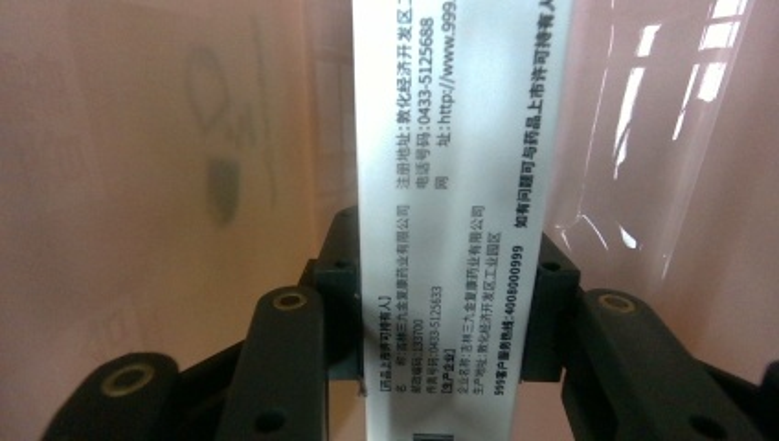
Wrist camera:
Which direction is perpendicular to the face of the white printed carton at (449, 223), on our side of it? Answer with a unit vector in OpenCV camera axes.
[-0.04, 0.37, -0.93]

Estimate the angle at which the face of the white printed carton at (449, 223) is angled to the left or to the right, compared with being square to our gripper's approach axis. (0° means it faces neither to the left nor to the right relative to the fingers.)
3° left.

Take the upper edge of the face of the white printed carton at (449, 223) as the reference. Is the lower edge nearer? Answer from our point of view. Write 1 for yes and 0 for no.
0

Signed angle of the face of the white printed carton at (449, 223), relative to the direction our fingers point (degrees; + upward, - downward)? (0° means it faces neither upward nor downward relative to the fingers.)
-4

